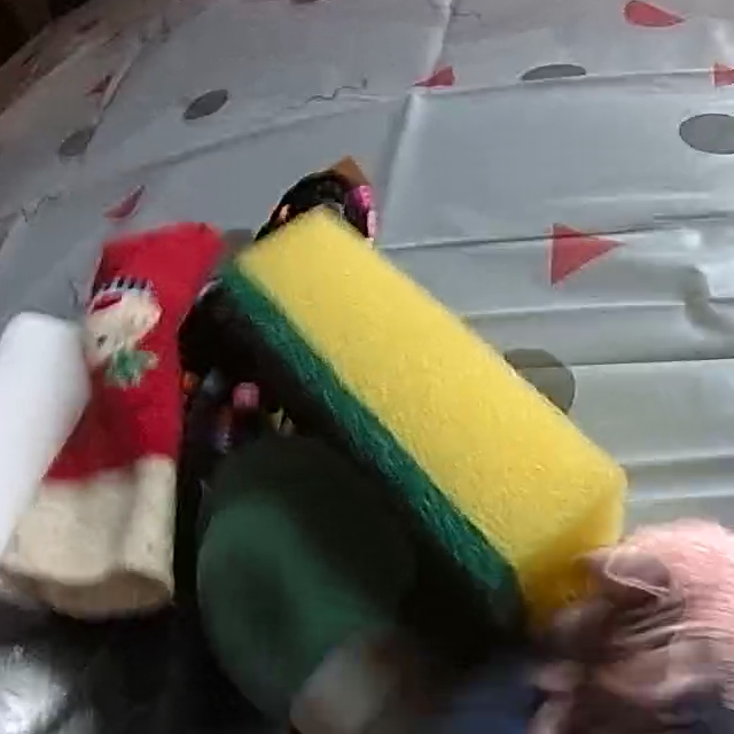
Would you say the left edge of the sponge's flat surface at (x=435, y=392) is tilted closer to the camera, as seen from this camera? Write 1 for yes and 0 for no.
0
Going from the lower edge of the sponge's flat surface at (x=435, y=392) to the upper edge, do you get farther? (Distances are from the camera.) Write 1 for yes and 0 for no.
1
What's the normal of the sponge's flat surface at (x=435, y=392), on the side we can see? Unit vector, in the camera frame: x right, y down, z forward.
(-0.29, -0.60, -0.74)
